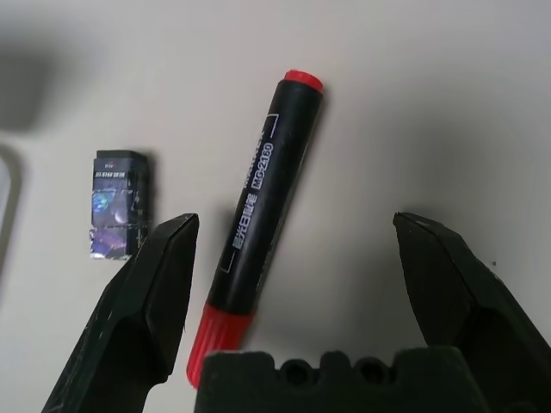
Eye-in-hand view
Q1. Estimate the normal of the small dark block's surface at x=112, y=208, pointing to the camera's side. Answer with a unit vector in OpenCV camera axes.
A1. x=0.03, y=-0.06, z=-1.00

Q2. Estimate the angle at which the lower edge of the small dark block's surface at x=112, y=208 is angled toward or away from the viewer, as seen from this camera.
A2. 4 degrees toward

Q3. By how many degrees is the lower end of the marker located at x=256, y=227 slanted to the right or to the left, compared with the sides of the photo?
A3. 18 degrees left

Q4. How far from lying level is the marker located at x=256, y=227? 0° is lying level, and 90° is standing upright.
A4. 0 degrees

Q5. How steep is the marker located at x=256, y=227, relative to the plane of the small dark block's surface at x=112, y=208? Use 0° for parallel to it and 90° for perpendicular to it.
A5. 3 degrees

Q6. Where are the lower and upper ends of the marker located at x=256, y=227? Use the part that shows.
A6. x=202, y=391 and x=307, y=73

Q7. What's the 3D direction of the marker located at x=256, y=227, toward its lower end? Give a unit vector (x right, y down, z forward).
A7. x=-0.31, y=0.95, z=-0.01

